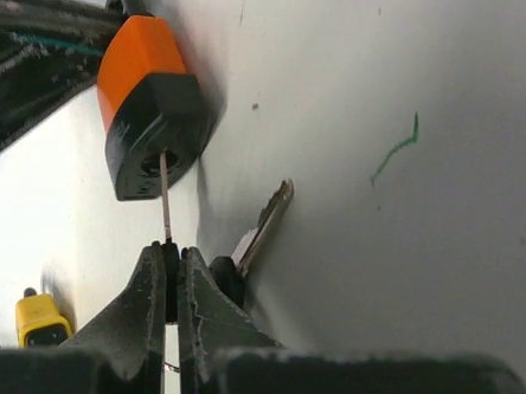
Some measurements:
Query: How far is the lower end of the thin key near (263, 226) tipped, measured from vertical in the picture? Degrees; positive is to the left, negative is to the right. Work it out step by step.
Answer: Ends: lower (233, 270); upper (294, 181)
Result: 34
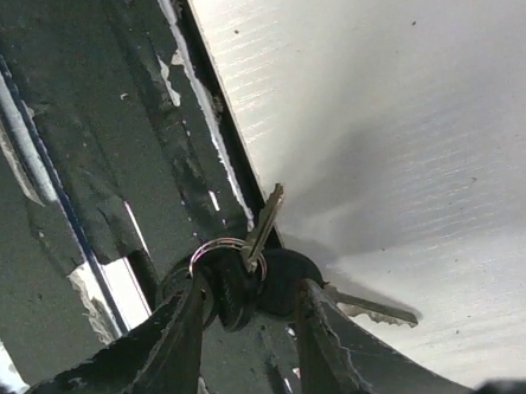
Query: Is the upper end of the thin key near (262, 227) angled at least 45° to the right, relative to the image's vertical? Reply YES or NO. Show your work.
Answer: Ends: upper (282, 184); lower (243, 269)
Result: NO
